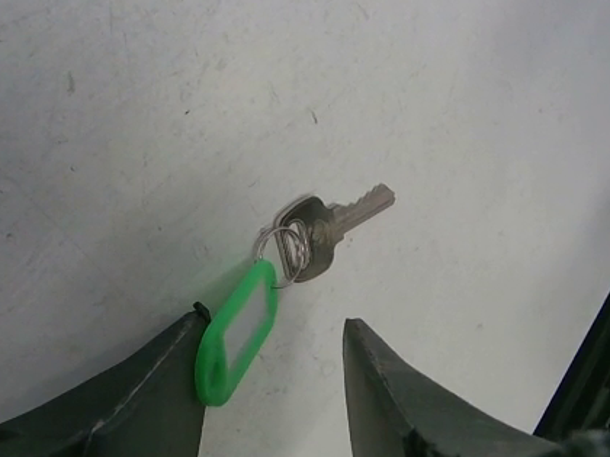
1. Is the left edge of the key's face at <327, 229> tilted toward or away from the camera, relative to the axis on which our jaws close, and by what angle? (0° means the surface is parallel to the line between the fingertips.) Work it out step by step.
Normal (right, down, forward): x=0.67, y=0.09, z=-0.73
Line between the fingertips: x=1.00, y=0.01, z=0.01
Result: 42° toward the camera
